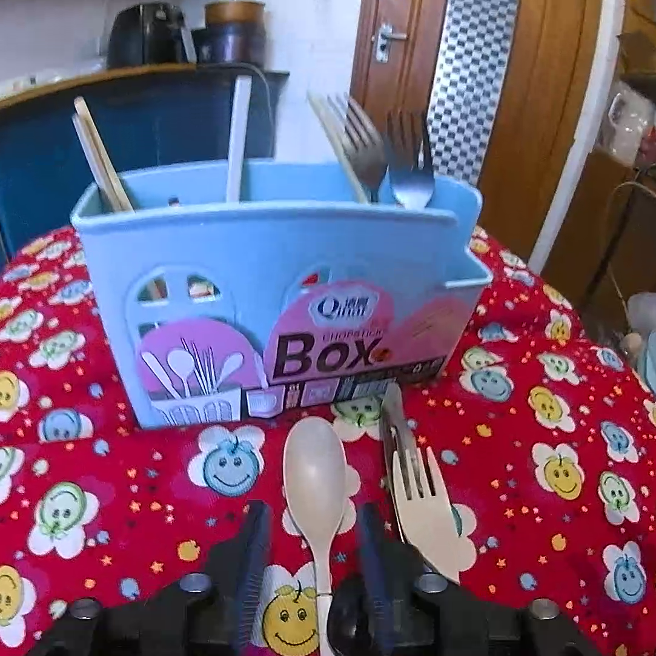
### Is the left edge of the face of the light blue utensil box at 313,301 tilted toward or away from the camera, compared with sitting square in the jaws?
toward

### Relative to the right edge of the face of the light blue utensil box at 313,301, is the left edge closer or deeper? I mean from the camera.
closer

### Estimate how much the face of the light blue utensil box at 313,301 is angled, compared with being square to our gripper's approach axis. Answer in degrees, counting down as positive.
37

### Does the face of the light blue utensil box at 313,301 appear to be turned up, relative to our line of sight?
no

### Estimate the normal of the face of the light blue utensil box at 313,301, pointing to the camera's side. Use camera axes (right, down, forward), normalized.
x=0.34, y=0.61, z=-0.72

